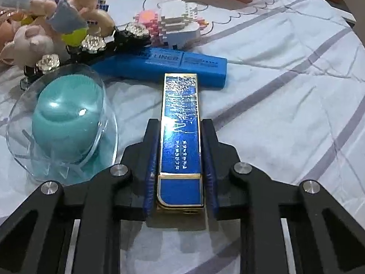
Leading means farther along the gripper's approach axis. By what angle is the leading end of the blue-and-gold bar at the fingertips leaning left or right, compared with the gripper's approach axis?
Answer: Right by 1°.
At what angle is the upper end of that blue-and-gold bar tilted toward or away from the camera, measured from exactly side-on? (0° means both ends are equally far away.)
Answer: Away by 37°.
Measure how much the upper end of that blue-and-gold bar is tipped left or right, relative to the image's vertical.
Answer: Right by 1°.
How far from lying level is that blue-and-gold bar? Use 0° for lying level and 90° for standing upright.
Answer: 6°.
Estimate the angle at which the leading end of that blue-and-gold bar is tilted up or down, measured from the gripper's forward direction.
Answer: Up by 23°.
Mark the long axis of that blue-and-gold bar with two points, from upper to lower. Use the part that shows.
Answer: 182,73 and 179,211
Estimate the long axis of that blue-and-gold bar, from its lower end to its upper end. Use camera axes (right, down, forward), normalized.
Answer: x=0.01, y=-0.82, z=0.58
